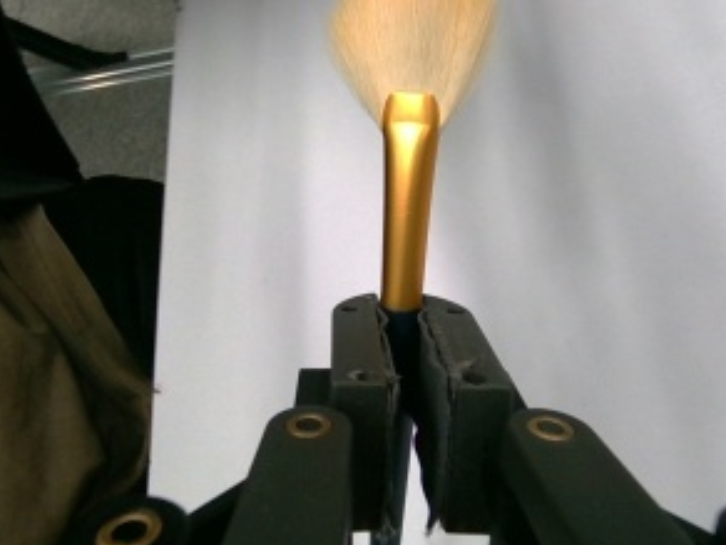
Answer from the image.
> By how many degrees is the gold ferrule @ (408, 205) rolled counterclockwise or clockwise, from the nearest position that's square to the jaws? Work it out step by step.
Ends: lower (400, 310); upper (416, 93)
Axis, upper to lower (right, down, forward): (-0.04, 0.93, 0.36)
Fingers: (-0.04, -0.26, 0.96)
Result: CW by 1°
